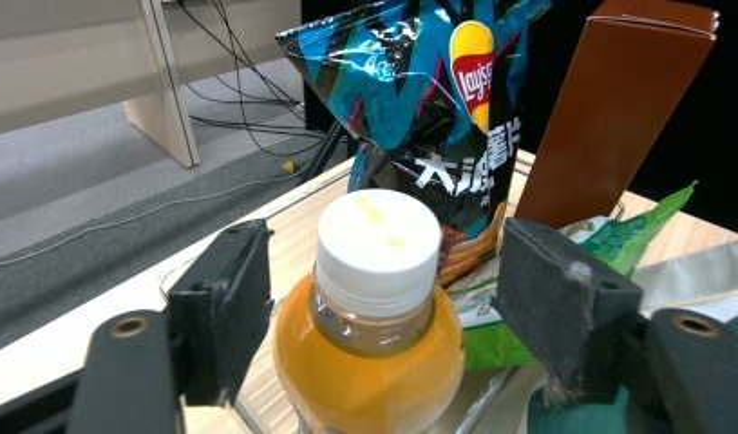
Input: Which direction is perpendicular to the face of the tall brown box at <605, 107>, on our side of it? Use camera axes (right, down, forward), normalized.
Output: x=-0.55, y=0.58, z=-0.60
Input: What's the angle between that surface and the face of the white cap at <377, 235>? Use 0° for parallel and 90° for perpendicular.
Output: 90 degrees
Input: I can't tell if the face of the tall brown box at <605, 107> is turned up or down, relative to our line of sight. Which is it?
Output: Down
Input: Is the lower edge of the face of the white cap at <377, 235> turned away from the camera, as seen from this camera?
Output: No
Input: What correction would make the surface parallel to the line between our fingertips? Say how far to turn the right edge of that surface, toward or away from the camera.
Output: Turn it toward the camera by 2 degrees
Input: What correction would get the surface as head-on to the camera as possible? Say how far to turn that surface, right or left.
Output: Turn it left by 6 degrees
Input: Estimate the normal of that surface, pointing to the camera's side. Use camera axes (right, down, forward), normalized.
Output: x=0.06, y=-0.68, z=-0.73
